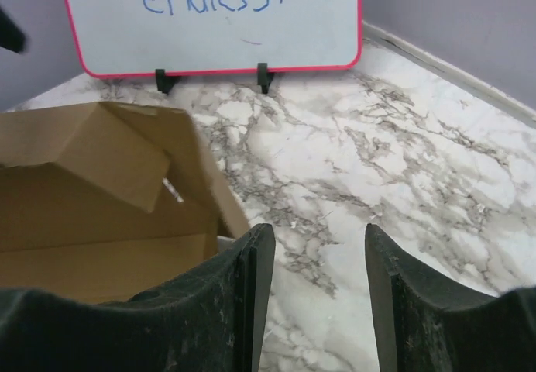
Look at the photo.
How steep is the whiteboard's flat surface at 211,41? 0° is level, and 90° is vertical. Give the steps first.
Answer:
Normal (right, down, forward): x=-0.25, y=0.31, z=-0.92
Up: x=-0.21, y=-0.55, z=-0.81
Result: 52°
